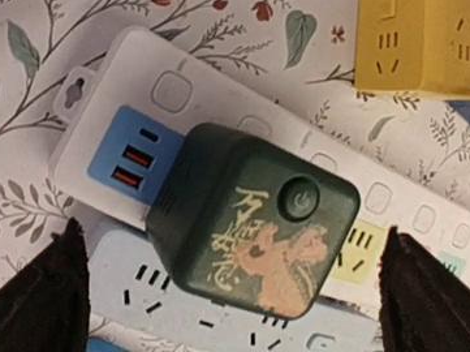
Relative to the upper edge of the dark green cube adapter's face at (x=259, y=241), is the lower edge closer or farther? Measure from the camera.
Farther
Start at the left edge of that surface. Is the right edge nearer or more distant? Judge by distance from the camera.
More distant
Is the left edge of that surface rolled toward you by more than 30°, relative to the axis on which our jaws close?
No
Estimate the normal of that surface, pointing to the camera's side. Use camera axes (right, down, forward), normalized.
x=0.34, y=0.19, z=-0.92
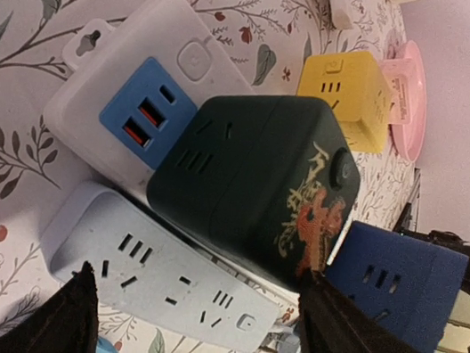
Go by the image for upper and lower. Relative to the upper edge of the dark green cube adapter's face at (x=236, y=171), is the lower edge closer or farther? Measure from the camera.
Closer
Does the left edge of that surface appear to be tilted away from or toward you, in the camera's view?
Away
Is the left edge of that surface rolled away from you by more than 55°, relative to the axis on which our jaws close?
No
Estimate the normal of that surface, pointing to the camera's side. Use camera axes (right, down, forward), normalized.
x=-0.53, y=-0.51, z=-0.68
